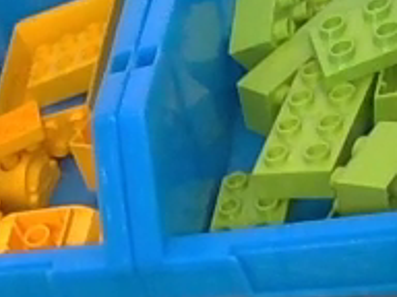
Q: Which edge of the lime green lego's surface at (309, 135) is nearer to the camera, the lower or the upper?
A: Lower
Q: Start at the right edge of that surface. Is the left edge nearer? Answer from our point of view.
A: No
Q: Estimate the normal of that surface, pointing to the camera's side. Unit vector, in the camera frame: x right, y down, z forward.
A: [-0.23, -0.66, -0.72]
